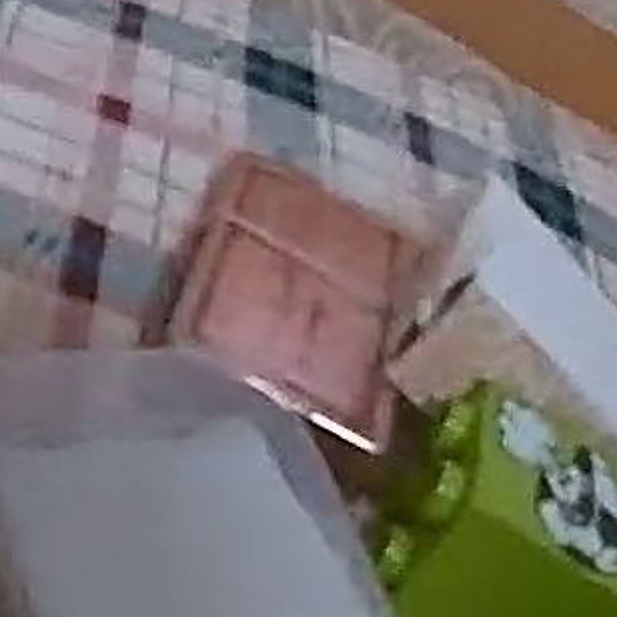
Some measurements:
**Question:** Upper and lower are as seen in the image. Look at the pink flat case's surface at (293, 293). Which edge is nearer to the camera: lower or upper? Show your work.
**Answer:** Normal (right, down, forward): x=0.42, y=-0.74, z=-0.53
Result: the lower edge

